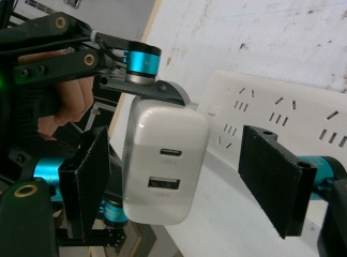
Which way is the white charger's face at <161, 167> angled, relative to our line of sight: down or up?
down

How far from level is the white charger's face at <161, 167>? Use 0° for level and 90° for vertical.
67°

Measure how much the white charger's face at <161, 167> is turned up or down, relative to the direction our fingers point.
1° down

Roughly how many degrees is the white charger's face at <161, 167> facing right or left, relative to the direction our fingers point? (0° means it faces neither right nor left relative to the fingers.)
1° left

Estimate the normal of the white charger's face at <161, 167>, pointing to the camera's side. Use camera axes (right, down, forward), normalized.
x=0.08, y=0.33, z=-0.94

